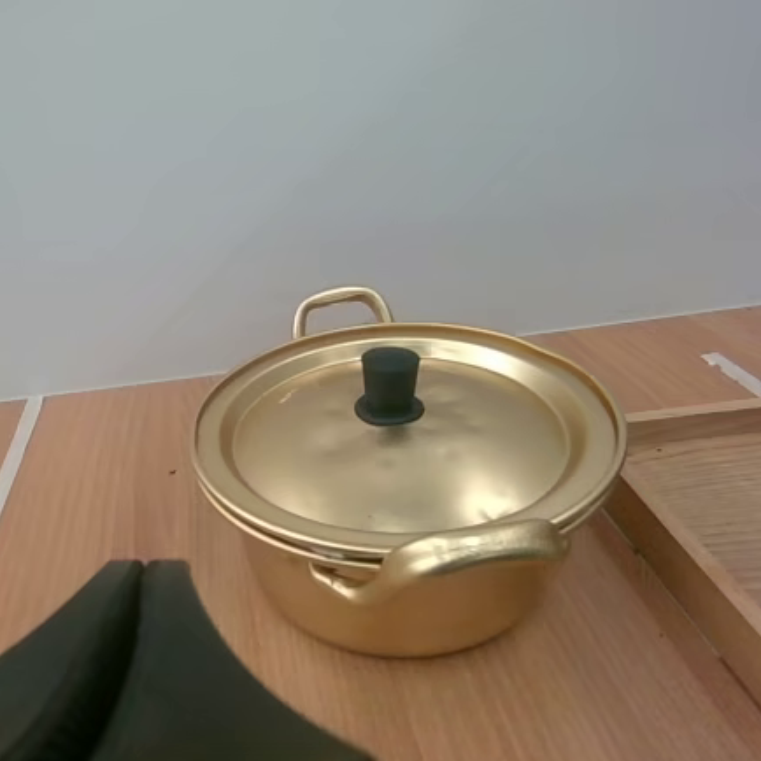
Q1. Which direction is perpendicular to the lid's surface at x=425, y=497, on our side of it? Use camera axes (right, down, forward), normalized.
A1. x=0.00, y=-0.87, z=-0.49

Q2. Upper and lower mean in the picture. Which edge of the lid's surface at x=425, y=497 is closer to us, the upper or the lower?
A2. Lower.

